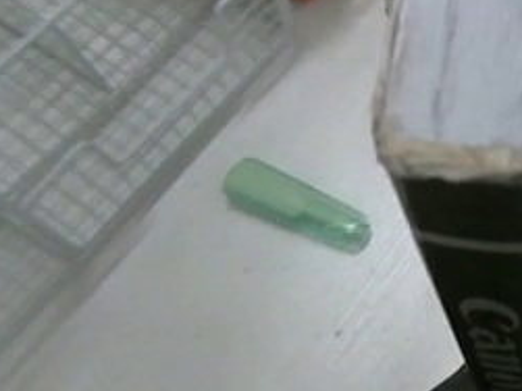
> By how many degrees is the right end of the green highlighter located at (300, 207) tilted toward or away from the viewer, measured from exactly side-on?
16 deg toward the viewer.
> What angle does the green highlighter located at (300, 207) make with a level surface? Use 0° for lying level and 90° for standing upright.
4 deg.
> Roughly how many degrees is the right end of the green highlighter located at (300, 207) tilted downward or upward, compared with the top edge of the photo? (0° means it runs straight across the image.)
25 deg downward.
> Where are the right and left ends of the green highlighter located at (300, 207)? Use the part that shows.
(369, 239) and (227, 173)
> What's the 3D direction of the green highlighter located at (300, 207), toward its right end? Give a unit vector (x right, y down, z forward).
x=0.85, y=0.41, z=-0.32
